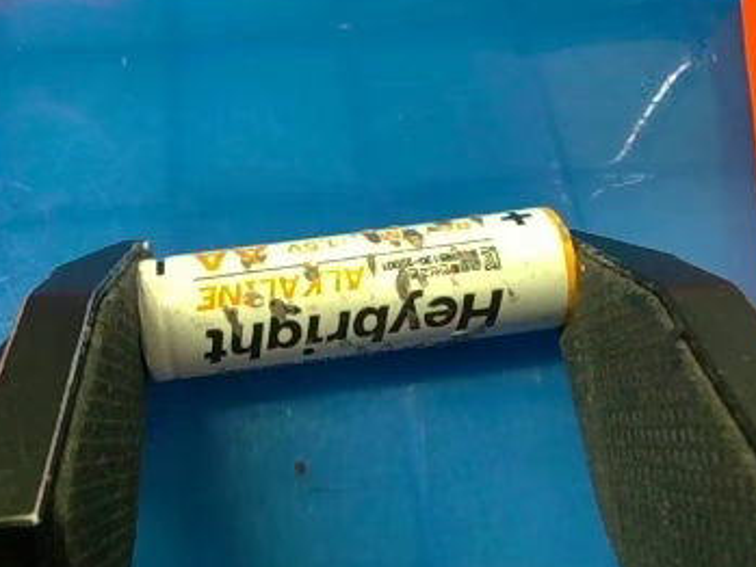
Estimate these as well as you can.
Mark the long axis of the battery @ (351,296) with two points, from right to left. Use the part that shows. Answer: (575,258) and (140,331)
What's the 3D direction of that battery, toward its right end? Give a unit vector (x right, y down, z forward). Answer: x=0.96, y=-0.17, z=0.21
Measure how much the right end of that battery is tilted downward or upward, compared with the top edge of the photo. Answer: 10° upward
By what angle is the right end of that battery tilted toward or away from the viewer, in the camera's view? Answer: 11° away from the viewer
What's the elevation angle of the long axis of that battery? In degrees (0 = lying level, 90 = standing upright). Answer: 1°
